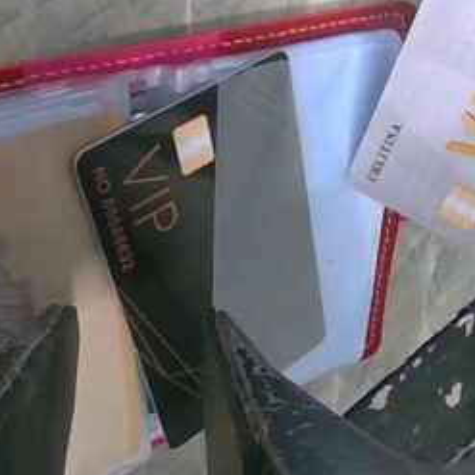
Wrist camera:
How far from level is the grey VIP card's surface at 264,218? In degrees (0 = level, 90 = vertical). 5°
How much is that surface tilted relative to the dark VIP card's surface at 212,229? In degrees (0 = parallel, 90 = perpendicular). 2°
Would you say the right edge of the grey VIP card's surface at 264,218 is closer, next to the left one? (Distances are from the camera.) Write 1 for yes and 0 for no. 0
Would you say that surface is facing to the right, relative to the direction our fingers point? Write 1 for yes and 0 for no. 1
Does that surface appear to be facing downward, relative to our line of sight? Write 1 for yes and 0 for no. 1
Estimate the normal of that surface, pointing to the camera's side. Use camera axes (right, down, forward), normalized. x=0.65, y=0.35, z=-0.68
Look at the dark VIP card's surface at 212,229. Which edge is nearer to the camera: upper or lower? the upper edge
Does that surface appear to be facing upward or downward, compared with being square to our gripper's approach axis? upward
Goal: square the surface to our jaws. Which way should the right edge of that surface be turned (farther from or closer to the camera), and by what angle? turn it closer to the camera by 35°
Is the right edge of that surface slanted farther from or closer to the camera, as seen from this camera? farther from the camera
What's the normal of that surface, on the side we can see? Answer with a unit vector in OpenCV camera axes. x=0.62, y=0.36, z=-0.69
